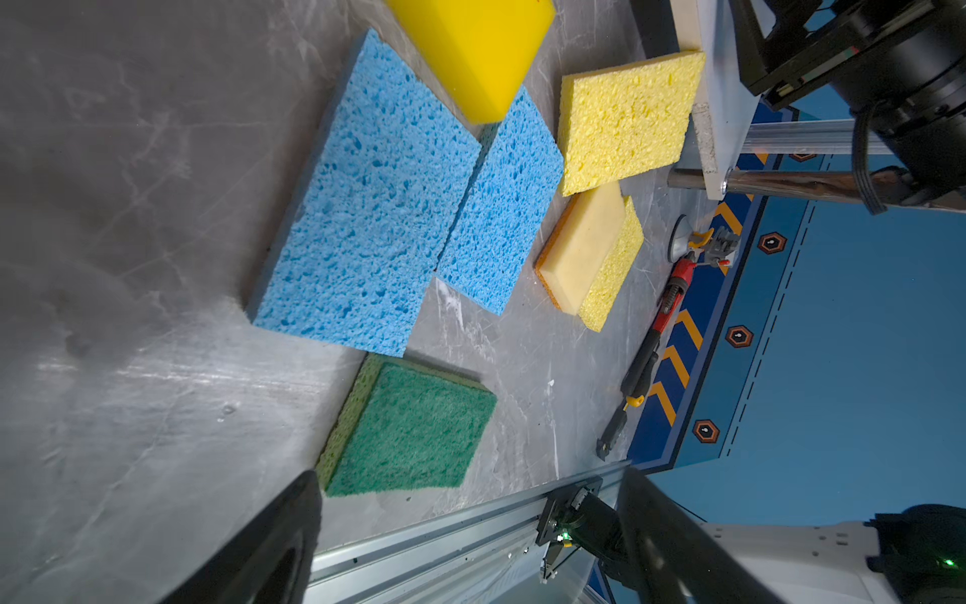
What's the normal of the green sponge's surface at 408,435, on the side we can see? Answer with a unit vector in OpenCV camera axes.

x=0.73, y=0.28, z=-0.63

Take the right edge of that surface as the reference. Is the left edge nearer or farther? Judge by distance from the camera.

Nearer.

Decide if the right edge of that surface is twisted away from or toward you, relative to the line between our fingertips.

Away from me.

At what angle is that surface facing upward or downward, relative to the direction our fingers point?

5° upward.

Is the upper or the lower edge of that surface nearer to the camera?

The upper edge.

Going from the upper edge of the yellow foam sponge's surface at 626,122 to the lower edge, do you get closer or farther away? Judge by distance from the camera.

Farther away.

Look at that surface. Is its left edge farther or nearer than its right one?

Nearer.

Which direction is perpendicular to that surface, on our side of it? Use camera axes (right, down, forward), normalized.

x=0.43, y=0.56, z=-0.71

